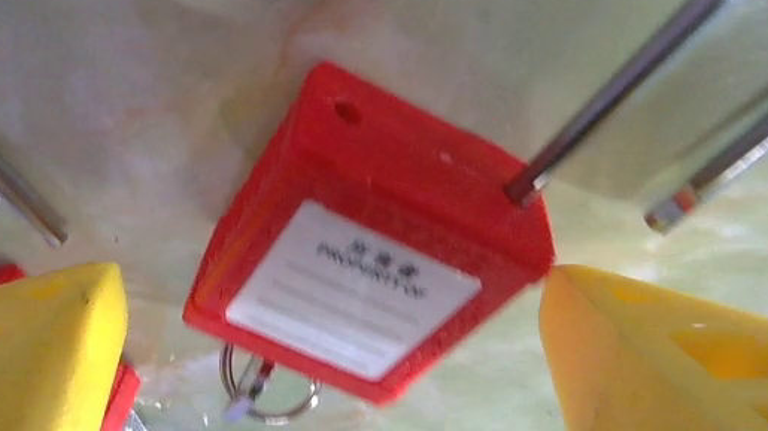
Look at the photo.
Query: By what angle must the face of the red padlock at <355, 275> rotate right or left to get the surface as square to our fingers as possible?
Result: turn it right by 7 degrees
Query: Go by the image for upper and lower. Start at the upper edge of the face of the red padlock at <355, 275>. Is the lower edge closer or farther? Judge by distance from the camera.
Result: farther
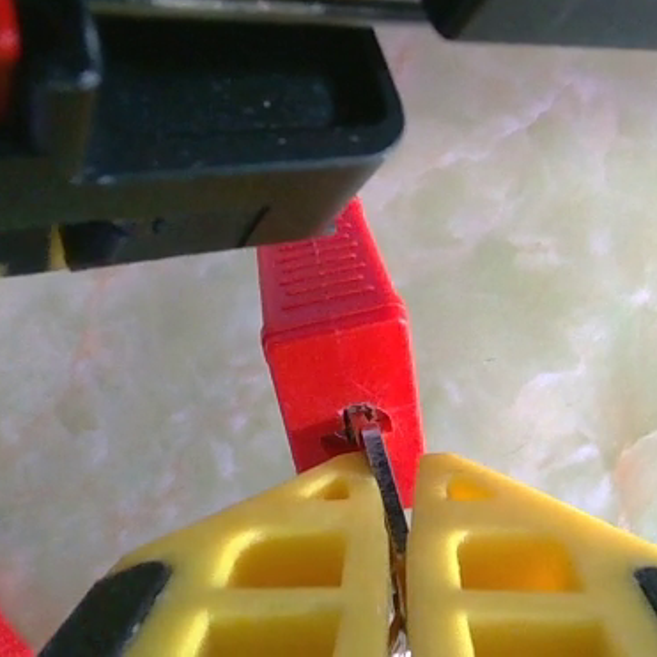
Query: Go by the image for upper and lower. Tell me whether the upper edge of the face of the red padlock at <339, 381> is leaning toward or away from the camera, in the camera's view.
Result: toward
